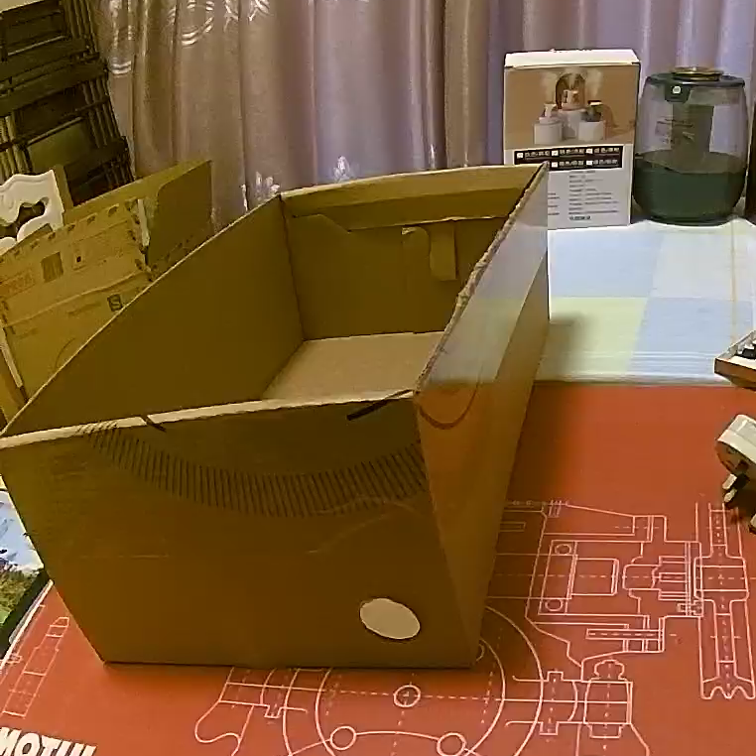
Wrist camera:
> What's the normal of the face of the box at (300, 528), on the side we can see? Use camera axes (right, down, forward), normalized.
x=-0.27, y=0.46, z=-0.84
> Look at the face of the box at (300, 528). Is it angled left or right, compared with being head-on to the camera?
left
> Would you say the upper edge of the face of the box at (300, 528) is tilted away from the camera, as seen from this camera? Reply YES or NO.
NO
